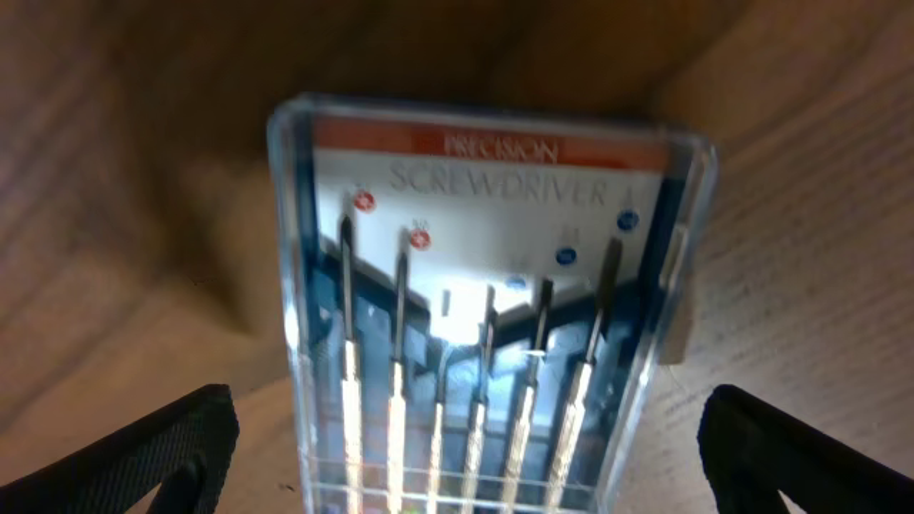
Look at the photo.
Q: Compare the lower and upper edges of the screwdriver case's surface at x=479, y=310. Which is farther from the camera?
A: lower
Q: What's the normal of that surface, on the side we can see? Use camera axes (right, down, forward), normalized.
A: x=-0.05, y=0.41, z=-0.91
